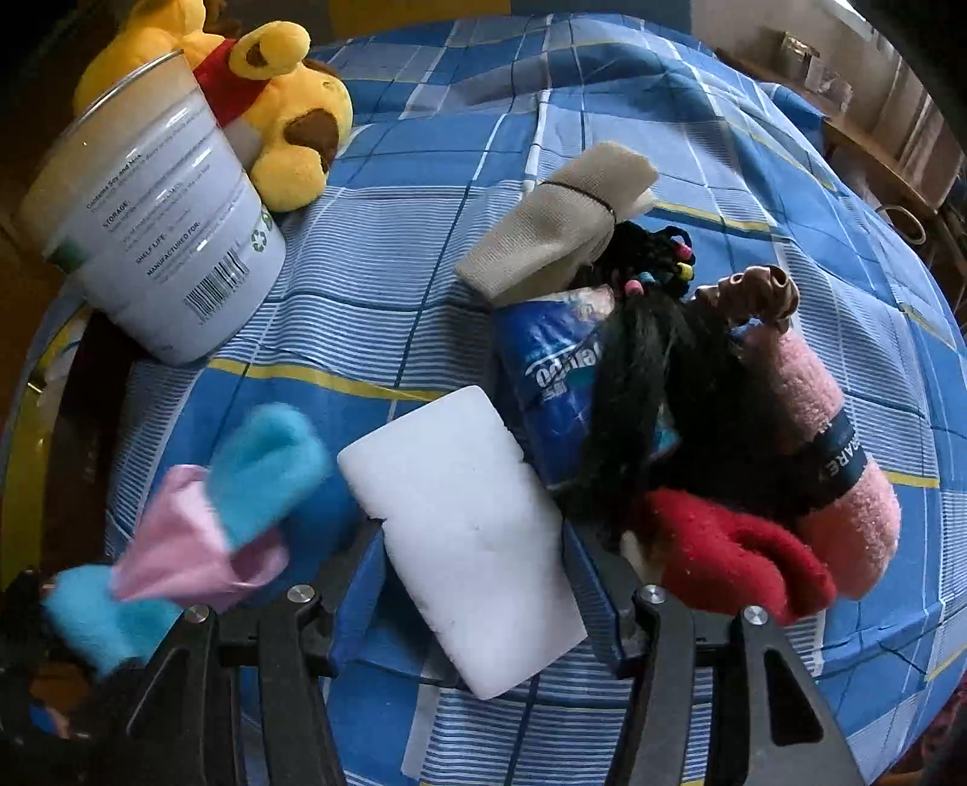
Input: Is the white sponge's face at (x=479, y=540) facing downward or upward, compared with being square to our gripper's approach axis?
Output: Up.
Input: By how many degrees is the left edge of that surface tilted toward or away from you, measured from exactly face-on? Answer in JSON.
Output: {"direction": "toward", "degrees": 7}
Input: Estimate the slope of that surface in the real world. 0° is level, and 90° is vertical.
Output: 13 degrees.
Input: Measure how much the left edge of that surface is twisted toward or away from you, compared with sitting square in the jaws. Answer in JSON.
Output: {"direction": "toward", "degrees": 6}
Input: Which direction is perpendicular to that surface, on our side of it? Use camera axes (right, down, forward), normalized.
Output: x=0.13, y=-0.40, z=-0.91
